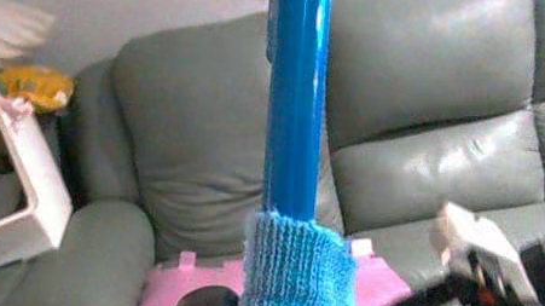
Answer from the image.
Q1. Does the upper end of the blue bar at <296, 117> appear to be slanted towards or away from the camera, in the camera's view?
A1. Away

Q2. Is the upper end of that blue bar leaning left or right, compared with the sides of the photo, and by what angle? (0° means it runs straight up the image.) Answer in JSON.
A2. {"direction": "right", "degrees": 3}

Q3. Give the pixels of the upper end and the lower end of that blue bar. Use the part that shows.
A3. <302, 0> and <290, 219>

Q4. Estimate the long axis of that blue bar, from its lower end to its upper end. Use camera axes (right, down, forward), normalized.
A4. (0.04, -0.97, 0.22)

